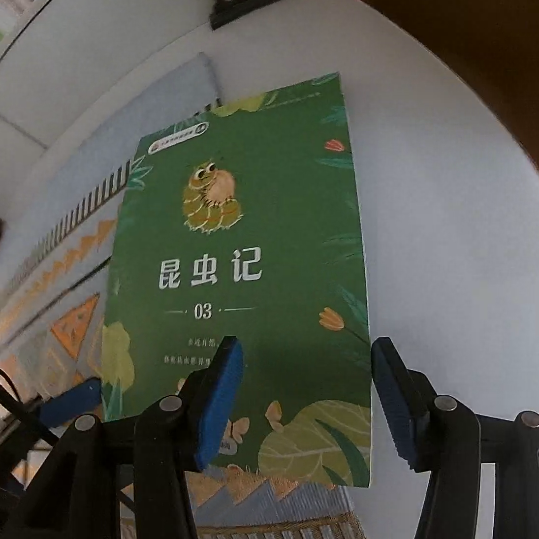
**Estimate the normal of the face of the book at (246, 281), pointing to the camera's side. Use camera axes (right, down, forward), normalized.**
(-0.36, -0.28, -0.89)

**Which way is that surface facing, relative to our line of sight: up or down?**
Up

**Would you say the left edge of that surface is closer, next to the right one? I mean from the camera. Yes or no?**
No

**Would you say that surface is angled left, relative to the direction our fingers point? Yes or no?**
Yes

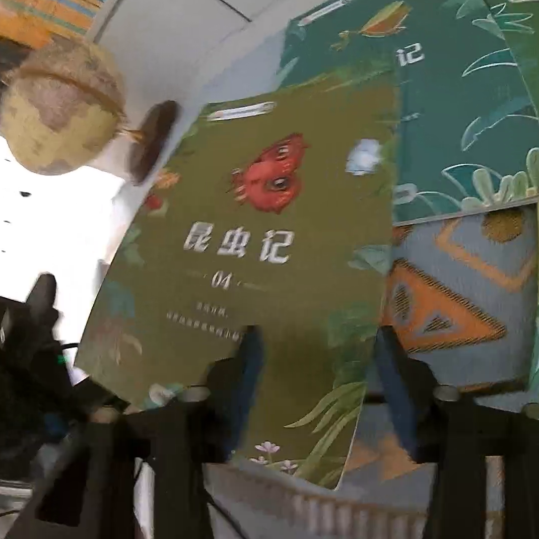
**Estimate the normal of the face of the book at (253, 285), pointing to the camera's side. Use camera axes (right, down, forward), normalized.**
(-0.40, -0.35, -0.85)

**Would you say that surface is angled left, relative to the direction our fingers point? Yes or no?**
Yes

